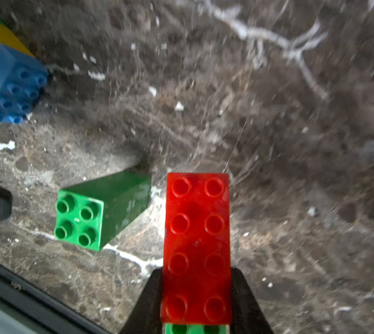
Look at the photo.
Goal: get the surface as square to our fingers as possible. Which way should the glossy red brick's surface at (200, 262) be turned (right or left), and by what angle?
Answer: turn it left by 1°
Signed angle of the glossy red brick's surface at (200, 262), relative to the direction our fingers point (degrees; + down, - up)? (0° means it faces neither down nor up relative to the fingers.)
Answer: -38
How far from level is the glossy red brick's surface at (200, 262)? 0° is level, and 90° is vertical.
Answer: 22°
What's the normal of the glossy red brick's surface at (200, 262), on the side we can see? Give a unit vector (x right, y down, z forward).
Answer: (-0.03, -0.21, -0.98)
